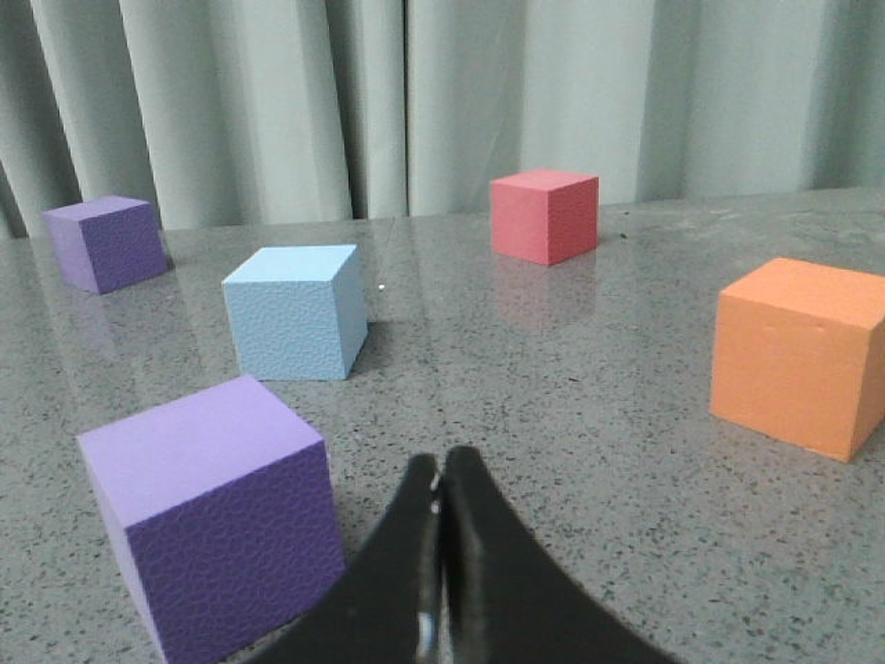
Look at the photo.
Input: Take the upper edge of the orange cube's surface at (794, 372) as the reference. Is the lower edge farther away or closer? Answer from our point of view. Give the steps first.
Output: Normal (right, down, forward): x=-0.73, y=0.35, z=-0.58
Result: Farther away.
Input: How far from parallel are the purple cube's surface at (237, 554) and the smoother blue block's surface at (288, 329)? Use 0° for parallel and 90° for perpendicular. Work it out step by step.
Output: Normal (right, down, forward): x=0.60, y=0.28, z=-0.75
Other normal: x=-0.11, y=0.44, z=-0.89
Result: 44°.
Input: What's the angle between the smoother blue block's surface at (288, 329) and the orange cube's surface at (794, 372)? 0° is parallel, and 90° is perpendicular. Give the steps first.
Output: Normal (right, down, forward): x=-0.11, y=0.44, z=-0.89
Other normal: x=-0.73, y=0.35, z=-0.58
Result: 41°.
